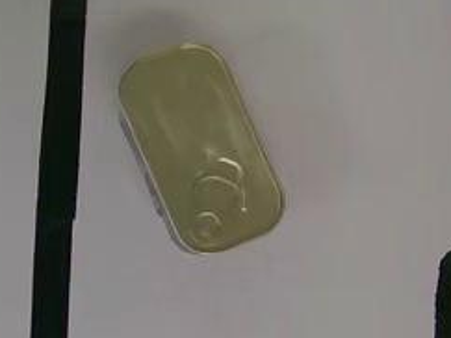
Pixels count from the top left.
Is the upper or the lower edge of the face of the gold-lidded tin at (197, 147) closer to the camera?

The lower edge

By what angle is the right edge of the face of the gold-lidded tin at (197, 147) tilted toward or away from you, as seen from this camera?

Away from me by 5°

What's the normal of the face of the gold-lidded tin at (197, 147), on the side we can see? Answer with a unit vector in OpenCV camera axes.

(0.13, -0.14, -0.98)

